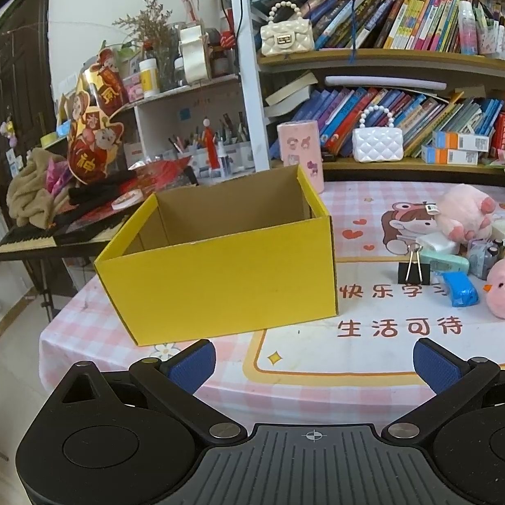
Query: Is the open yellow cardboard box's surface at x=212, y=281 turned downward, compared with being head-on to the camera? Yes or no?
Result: yes
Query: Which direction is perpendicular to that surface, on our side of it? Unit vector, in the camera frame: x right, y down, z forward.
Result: (0.01, 0.47, -0.88)
